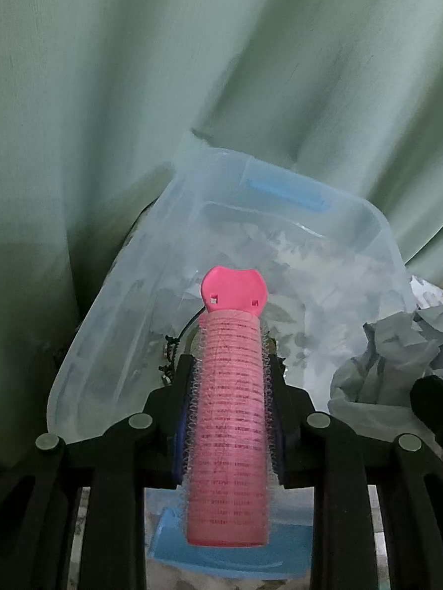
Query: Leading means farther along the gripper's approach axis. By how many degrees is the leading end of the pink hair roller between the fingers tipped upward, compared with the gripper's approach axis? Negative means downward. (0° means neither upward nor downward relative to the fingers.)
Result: 27
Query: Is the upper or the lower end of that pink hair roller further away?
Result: upper
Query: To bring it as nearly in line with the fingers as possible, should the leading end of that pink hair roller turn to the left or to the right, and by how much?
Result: turn it left by 3 deg
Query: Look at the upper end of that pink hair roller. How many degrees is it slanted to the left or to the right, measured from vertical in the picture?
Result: right by 2 deg
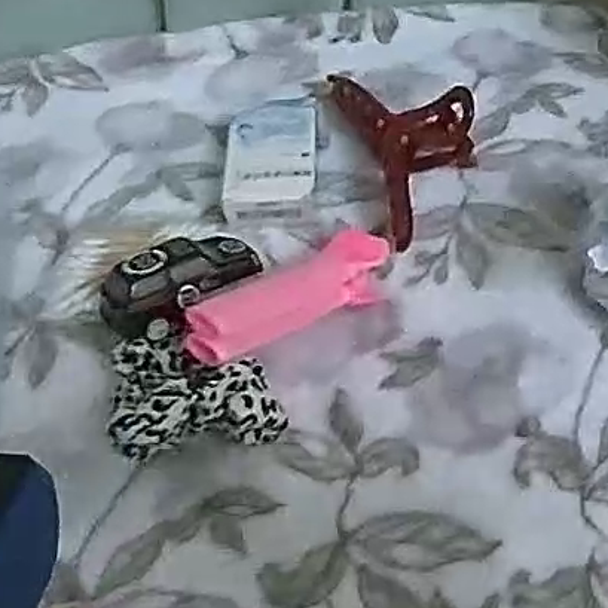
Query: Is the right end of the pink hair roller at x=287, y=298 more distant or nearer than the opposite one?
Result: more distant
